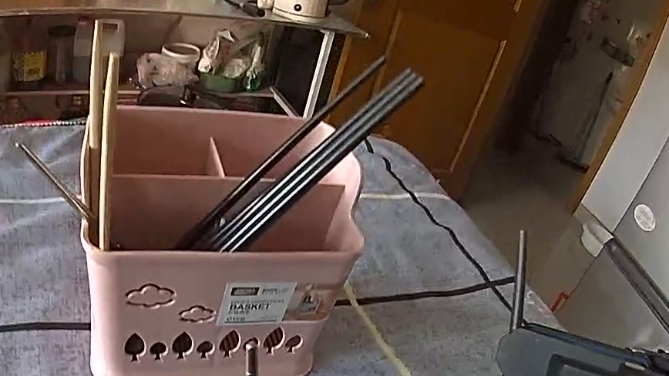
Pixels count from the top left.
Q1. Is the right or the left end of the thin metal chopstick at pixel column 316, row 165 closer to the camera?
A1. right

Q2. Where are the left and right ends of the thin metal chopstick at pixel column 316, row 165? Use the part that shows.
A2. column 213, row 259 and column 419, row 75

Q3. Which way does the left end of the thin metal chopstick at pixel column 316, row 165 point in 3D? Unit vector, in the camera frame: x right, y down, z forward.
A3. x=-0.74, y=0.64, z=0.23

